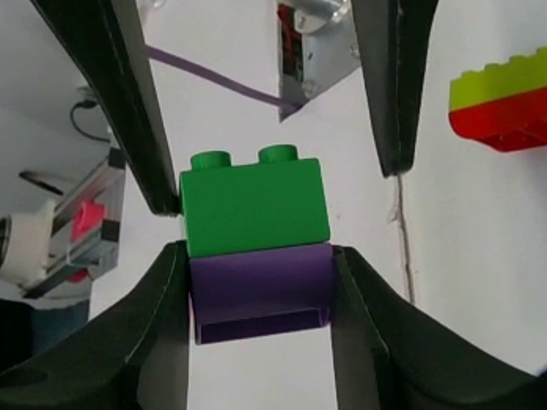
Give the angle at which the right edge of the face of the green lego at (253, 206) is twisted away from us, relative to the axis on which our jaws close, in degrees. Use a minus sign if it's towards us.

6

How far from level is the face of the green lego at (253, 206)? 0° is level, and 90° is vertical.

61 deg.

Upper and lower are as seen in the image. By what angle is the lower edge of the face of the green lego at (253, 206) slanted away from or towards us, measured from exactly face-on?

10 deg towards.

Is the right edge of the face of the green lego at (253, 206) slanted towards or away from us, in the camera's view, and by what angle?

4 deg away.

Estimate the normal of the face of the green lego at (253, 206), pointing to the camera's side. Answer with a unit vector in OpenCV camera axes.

(0.10, -0.17, -0.98)

